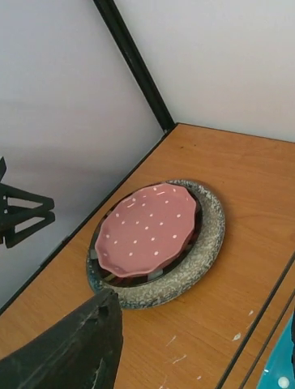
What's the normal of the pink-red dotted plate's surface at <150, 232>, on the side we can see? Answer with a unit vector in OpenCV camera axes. x=-0.47, y=-0.64, z=-0.61
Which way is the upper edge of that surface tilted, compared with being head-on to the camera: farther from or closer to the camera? farther
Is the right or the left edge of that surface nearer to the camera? right
